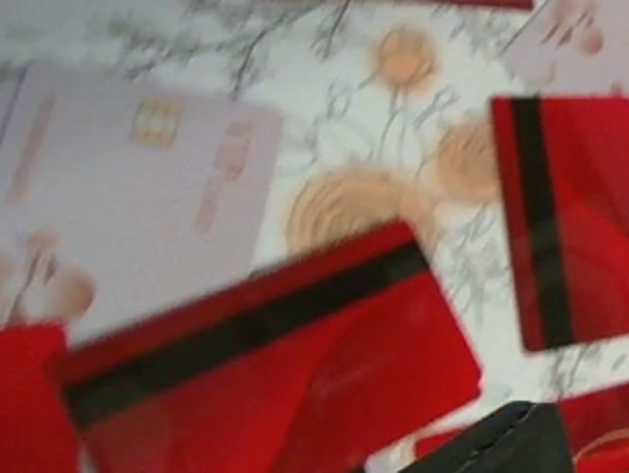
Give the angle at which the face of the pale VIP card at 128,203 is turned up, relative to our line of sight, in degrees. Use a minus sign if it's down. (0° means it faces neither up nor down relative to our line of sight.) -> 12
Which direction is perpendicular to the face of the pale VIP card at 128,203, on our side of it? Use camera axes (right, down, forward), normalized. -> x=0.20, y=-0.18, z=-0.96
